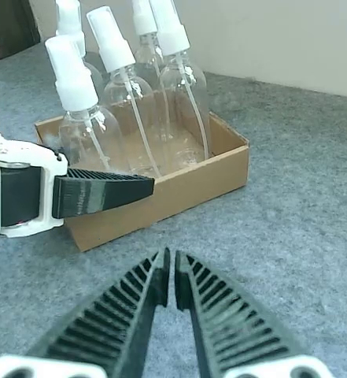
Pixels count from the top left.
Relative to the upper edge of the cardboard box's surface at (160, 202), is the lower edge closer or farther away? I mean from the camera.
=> farther away
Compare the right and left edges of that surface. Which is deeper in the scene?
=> the right edge
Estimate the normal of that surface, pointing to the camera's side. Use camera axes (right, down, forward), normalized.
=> (0.41, 0.59, -0.70)
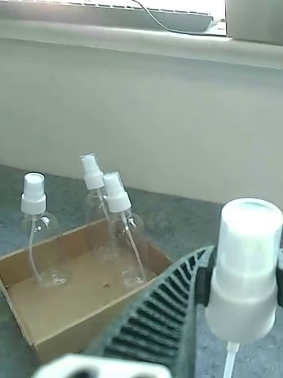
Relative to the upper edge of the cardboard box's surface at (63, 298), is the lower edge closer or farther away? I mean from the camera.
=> closer
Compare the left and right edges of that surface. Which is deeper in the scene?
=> the left edge
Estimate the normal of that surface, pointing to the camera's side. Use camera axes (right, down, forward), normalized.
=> (-0.11, -0.86, -0.50)
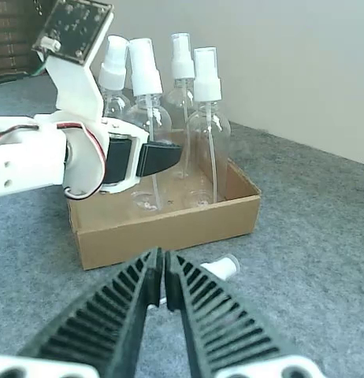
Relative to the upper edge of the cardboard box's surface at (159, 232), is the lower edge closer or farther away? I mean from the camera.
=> farther away
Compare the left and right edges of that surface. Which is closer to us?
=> the left edge
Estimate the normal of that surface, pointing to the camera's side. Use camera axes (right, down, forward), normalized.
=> (0.33, 0.57, -0.75)
